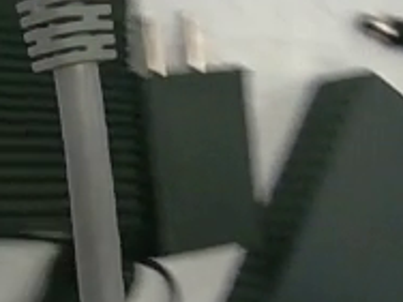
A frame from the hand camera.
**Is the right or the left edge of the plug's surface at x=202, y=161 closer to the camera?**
Left

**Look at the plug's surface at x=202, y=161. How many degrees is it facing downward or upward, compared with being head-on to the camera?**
Up by 4 deg

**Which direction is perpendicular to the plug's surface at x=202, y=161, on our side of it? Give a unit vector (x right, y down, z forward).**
(0.51, -0.07, -0.86)

